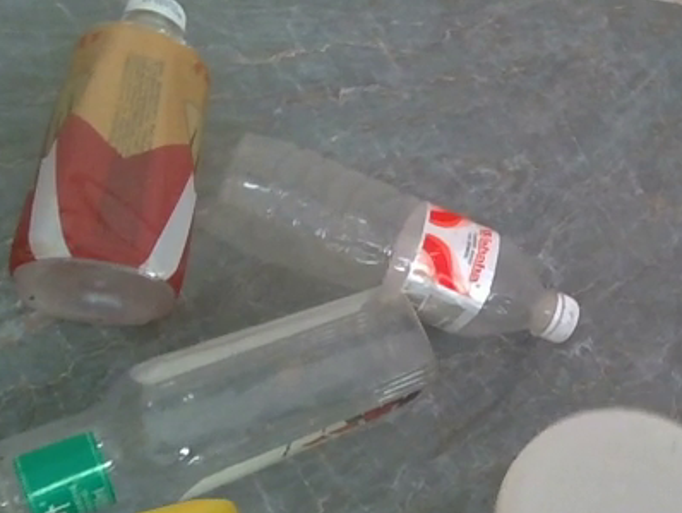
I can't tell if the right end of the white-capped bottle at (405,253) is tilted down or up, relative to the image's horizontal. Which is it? down
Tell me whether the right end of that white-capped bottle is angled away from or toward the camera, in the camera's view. away
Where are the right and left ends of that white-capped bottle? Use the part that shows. (576,324) and (217,174)
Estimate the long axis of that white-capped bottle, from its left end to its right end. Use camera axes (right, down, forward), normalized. [0.91, 0.37, 0.15]
